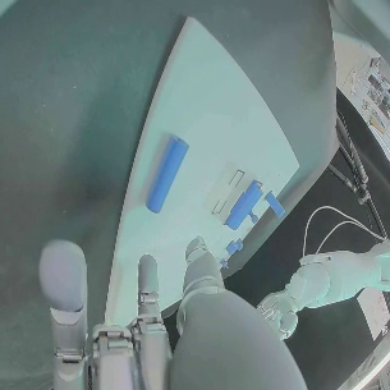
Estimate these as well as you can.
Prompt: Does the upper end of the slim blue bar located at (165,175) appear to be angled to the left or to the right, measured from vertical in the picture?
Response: right

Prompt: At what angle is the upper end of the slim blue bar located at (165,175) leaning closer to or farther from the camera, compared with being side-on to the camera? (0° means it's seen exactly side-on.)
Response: 16° closer

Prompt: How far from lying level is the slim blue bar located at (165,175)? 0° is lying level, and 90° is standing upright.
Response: 4°

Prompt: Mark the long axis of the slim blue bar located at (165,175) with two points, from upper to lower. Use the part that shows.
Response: (180,138) and (151,211)

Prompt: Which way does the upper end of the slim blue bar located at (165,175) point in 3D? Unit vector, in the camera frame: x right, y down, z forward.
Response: [0.50, -0.82, -0.27]

